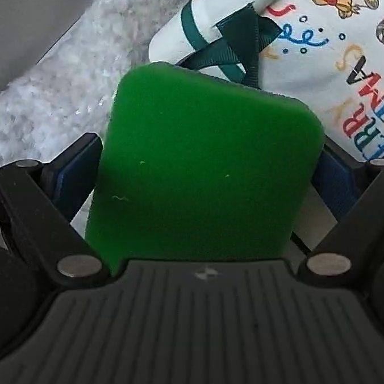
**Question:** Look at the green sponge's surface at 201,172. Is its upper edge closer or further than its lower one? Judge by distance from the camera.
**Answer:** Closer

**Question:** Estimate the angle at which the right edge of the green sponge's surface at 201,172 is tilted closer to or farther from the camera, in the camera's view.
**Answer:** Closer to the camera by 5°

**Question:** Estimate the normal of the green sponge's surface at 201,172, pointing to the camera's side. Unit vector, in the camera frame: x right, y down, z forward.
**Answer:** (-0.10, 0.35, -0.93)

